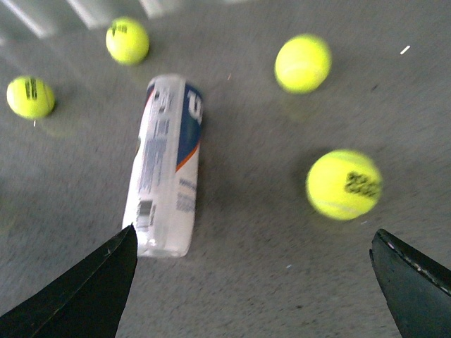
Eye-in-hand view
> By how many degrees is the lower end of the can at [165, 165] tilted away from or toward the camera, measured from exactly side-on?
toward the camera by 24 deg
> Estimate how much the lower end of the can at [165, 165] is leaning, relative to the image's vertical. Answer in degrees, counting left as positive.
6
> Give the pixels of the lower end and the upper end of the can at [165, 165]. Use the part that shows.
[156, 256] and [175, 74]
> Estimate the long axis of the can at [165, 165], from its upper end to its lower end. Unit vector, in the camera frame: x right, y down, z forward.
x=-0.02, y=0.93, z=-0.37
